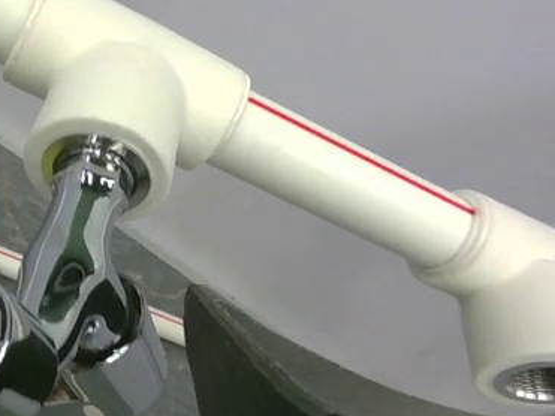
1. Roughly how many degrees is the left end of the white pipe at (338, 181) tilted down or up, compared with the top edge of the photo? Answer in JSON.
{"direction": "up", "degrees": 28}
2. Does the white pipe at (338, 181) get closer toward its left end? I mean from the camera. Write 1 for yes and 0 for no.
1
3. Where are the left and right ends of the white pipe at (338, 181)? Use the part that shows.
(230, 124) and (461, 246)
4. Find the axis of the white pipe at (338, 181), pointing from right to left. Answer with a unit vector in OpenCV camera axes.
x=-0.79, y=-0.43, z=-0.43
